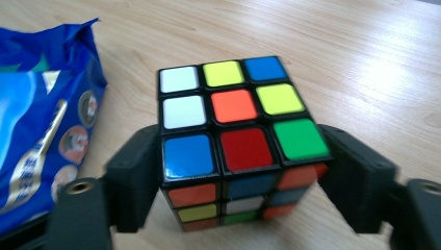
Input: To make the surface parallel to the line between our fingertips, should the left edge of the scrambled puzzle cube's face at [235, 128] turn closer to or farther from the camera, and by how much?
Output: 0°
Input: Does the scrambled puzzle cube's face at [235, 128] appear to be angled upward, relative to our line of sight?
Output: Yep
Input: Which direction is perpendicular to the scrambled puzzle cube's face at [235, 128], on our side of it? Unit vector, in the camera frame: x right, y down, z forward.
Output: (0.02, -0.58, -0.81)
